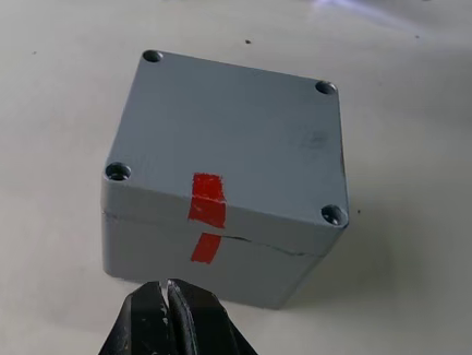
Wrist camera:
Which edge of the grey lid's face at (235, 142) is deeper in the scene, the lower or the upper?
Upper.
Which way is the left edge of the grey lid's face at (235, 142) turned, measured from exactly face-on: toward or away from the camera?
Toward.
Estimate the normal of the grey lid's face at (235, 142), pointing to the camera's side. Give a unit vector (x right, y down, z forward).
x=0.26, y=-0.68, z=-0.69
